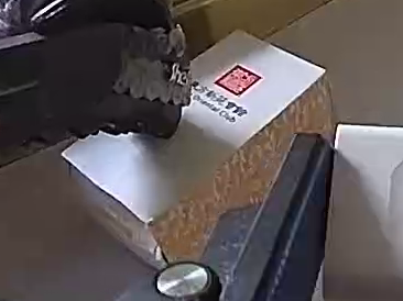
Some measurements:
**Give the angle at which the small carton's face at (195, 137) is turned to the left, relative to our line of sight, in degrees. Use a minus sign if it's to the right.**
9

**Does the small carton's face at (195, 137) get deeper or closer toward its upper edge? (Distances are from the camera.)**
Deeper

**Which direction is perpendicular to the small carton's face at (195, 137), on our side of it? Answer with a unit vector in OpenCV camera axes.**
(-0.12, -0.67, -0.73)

